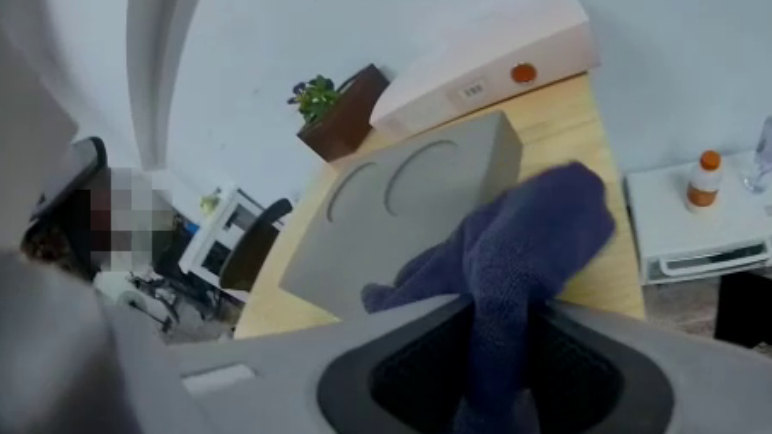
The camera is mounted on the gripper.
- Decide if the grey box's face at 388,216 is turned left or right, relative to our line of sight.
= Left.
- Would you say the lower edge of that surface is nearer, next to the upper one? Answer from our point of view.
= Yes.
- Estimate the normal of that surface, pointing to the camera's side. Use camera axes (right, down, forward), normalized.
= x=-0.69, y=-0.52, z=-0.50
